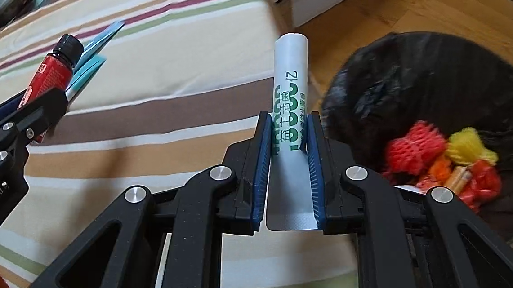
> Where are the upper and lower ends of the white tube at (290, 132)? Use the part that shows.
(291, 33) and (288, 230)
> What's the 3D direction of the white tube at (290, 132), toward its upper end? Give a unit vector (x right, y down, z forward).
x=0.07, y=-0.95, z=0.31
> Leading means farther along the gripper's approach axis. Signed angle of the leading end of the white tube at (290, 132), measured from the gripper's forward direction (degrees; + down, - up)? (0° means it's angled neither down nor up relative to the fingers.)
-38
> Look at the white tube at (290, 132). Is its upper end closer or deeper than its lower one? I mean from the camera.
Deeper.
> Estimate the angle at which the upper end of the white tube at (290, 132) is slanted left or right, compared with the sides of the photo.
Right by 1 deg.
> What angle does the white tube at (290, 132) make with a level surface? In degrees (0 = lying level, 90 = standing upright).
7 deg.
